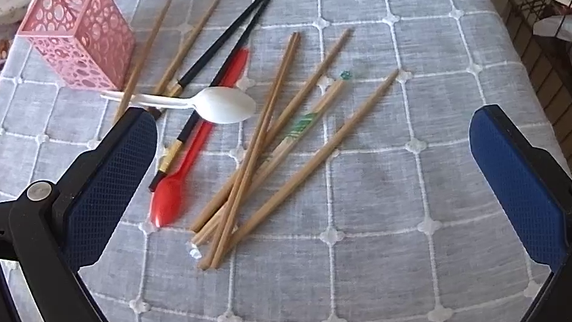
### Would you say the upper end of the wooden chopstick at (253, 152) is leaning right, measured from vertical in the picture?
Yes

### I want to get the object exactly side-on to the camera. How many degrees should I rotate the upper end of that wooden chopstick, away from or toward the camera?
Turn it 21 degrees toward the camera

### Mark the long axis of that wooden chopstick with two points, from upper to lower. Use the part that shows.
(297, 31) and (209, 271)

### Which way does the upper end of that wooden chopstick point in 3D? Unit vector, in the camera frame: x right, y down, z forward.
x=0.28, y=-0.90, z=0.33

